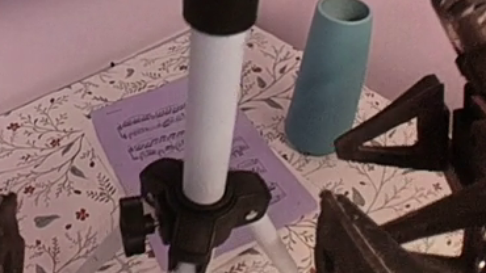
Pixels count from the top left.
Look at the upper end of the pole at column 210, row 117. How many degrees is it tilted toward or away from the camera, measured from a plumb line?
1 degree toward

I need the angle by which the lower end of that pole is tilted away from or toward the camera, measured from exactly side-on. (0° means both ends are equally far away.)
46 degrees away

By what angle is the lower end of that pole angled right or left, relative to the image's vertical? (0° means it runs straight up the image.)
6 degrees left

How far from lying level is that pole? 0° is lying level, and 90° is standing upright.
89 degrees

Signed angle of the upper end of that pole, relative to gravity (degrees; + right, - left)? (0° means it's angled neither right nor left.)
1

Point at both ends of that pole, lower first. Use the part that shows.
column 201, row 204 and column 219, row 30

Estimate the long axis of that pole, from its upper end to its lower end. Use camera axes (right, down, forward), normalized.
(-0.11, 0.68, 0.72)

